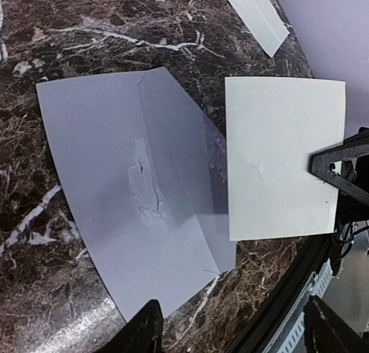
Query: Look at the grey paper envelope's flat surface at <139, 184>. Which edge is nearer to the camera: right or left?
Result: Left.
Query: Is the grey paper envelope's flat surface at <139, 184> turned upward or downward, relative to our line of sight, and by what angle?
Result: Up by 9 deg.
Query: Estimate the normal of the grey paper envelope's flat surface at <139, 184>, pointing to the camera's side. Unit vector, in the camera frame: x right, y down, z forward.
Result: (0.60, -0.17, -0.78)
